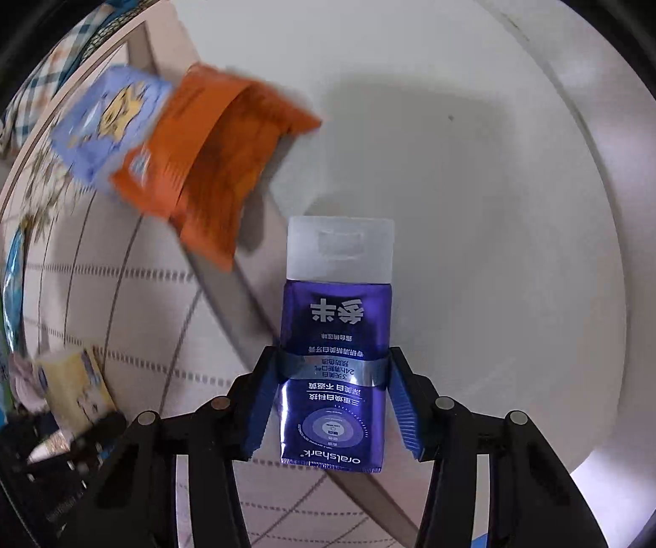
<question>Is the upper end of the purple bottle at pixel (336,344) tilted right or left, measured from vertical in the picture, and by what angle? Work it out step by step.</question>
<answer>Ends: upper (341,216); lower (331,471)
Result: Right by 2°.</answer>
